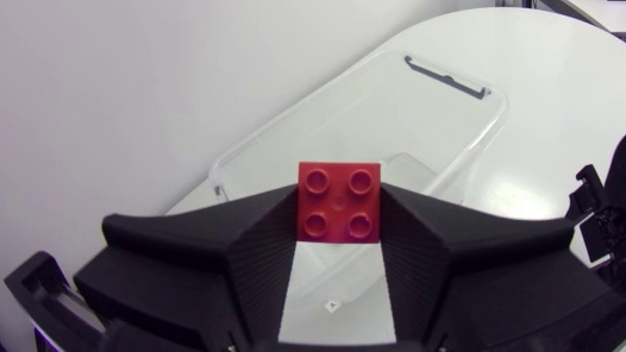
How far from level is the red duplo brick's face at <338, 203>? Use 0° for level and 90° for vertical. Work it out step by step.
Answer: Normal (right, down, forward): x=-0.15, y=-0.05, z=-0.99
Up: x=-0.33, y=-0.57, z=-0.76
Result: 35°
